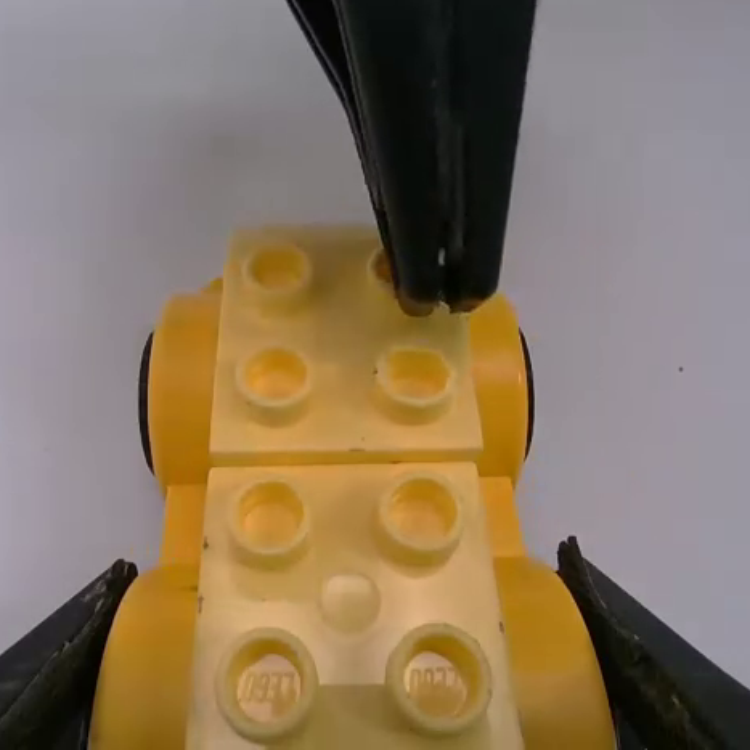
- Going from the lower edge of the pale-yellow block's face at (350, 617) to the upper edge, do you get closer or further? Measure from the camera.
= Further
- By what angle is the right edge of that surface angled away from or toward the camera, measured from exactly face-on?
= 3 deg away from the camera
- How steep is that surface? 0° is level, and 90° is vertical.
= 3 deg
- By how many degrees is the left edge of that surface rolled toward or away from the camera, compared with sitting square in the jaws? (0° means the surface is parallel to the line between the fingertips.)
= 1 deg toward the camera
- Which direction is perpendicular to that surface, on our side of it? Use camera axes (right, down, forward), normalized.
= x=0.08, y=-0.52, z=-0.85
